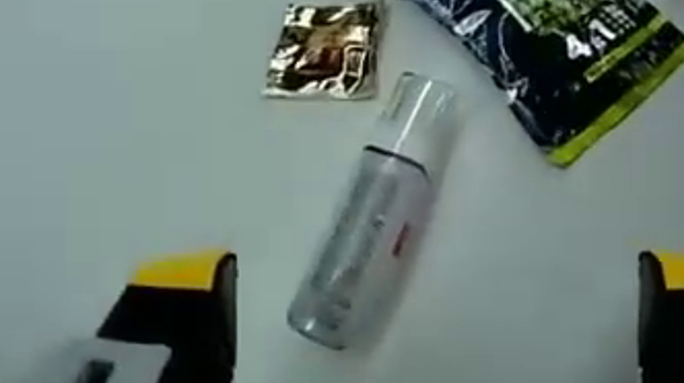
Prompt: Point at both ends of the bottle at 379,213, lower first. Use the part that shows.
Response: 324,345 and 433,78

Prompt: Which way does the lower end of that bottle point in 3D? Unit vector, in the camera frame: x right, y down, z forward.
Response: (-0.40, 0.89, -0.19)

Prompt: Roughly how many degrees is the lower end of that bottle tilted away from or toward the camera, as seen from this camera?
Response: toward by 12 degrees

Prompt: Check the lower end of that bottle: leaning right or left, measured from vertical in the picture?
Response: left

